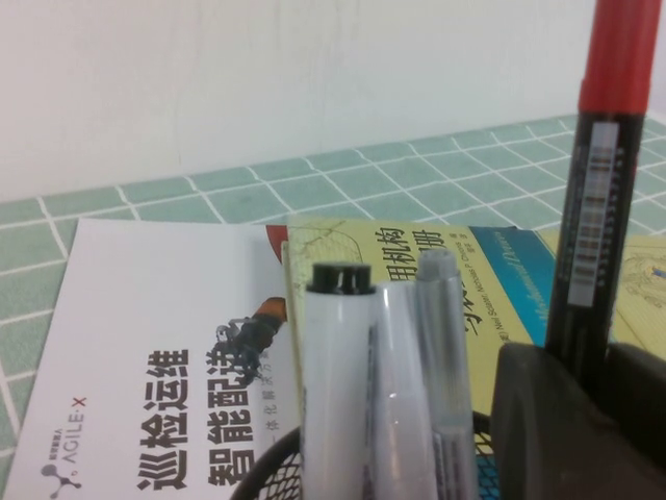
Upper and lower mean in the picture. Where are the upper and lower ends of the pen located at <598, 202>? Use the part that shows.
<629, 0> and <570, 389>

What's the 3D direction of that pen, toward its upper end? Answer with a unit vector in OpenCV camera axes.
[0.07, -0.98, -0.19]

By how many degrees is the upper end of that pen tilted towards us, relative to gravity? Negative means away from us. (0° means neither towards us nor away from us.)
-21

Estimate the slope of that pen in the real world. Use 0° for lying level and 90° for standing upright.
65 degrees.

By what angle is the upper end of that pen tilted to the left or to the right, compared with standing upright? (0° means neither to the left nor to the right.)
15 degrees left.

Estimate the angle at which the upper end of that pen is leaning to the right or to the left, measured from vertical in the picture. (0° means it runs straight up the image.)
9 degrees right.

